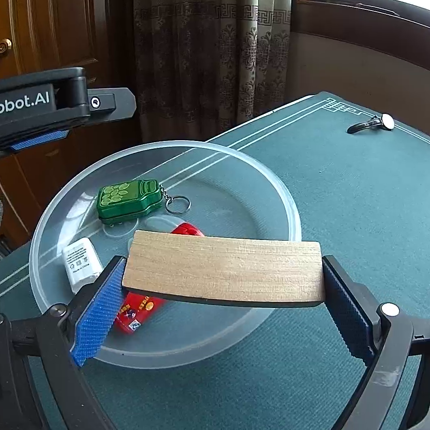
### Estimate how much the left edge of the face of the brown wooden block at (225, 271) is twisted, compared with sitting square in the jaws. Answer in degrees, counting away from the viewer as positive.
0

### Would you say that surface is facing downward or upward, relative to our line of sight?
upward

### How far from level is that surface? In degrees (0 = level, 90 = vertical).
9°

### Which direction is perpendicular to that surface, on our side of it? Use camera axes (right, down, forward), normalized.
x=-0.02, y=-0.57, z=-0.82

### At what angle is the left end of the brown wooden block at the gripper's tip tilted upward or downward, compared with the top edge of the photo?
upward by 5°

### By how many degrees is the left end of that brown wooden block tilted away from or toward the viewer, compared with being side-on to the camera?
away from the viewer by 2°

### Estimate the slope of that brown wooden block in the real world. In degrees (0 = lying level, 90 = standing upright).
2°

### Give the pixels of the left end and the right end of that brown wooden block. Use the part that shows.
(125, 259) and (325, 276)

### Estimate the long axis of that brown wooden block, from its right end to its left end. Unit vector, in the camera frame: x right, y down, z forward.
x=-0.99, y=-0.08, z=0.08

